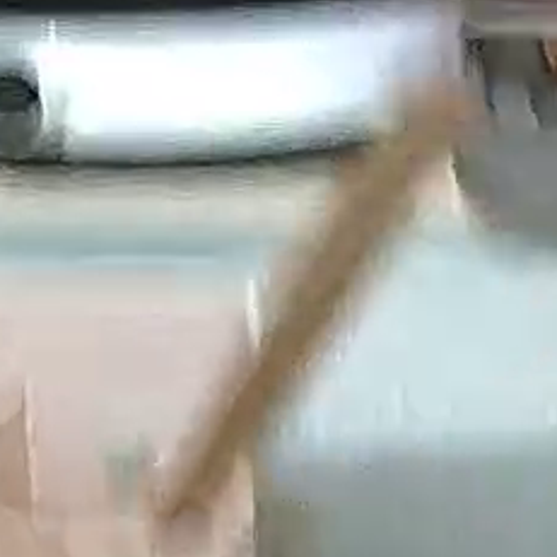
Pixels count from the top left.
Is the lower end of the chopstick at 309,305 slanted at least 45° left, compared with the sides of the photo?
Nope.
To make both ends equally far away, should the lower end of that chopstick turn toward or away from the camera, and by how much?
Turn it 41° toward the camera.
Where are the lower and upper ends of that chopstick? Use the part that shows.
165,531 and 449,76
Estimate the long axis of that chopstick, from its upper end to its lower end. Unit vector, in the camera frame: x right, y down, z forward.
(-0.39, 0.66, 0.64)
